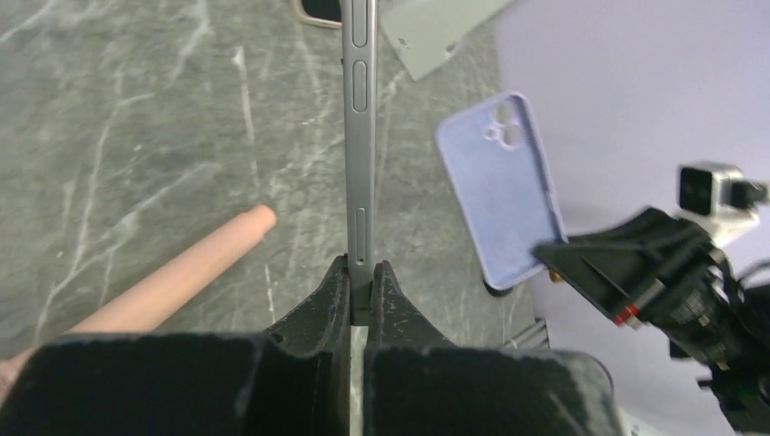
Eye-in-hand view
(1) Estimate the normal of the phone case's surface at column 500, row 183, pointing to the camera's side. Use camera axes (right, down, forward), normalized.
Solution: (0.10, 0.28, -0.95)
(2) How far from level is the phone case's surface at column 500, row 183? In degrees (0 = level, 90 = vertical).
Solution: 47°
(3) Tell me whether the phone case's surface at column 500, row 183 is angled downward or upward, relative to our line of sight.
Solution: down
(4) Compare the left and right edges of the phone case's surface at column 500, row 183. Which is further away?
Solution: right
